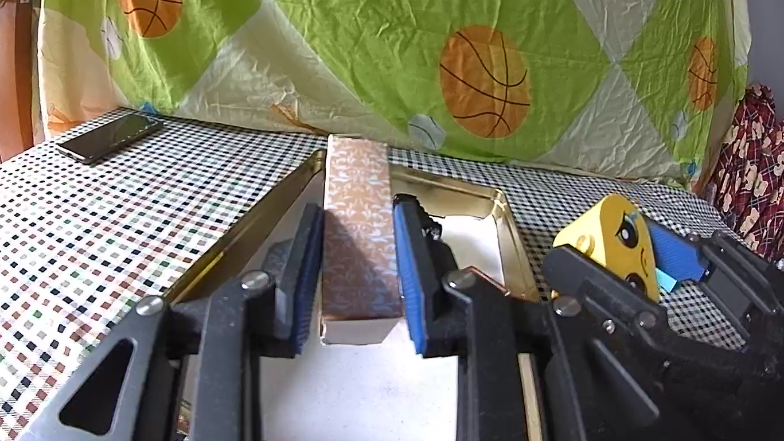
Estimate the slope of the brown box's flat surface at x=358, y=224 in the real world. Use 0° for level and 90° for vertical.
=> 26°
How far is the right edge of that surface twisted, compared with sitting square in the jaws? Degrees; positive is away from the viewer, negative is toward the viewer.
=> 6
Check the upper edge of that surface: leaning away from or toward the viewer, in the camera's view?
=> away from the viewer
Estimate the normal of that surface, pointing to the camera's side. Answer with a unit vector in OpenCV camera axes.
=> [0.18, -0.52, -0.84]
